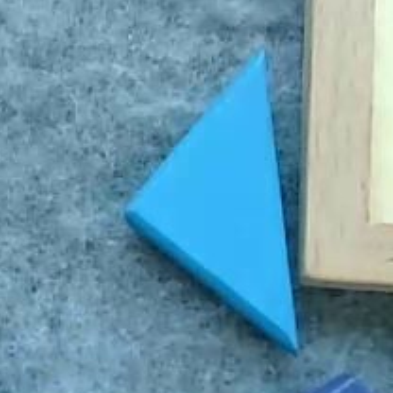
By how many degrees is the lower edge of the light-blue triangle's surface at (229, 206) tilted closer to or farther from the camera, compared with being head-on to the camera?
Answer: closer by 14 deg
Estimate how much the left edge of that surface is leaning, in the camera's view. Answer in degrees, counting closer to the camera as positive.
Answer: 2
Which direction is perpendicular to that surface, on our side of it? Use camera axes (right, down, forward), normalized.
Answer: x=0.00, y=-0.26, z=-0.97
